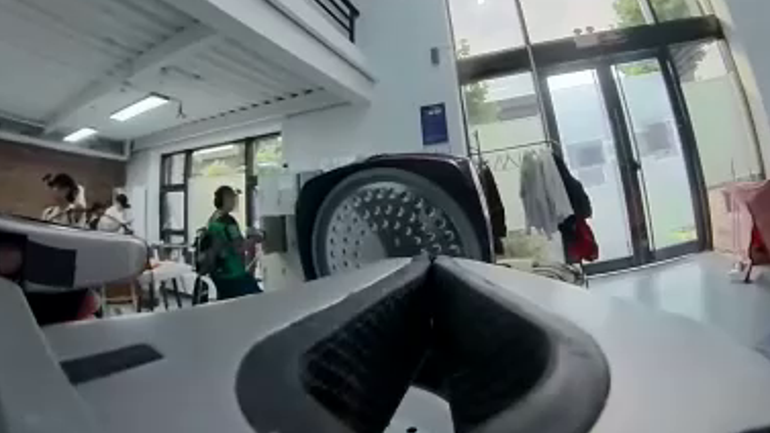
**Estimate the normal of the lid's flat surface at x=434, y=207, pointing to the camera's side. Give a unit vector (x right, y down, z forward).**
[-0.49, 0.30, -0.81]

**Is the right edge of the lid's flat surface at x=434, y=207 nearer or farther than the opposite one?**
nearer

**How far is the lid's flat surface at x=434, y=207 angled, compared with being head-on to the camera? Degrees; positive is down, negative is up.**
18

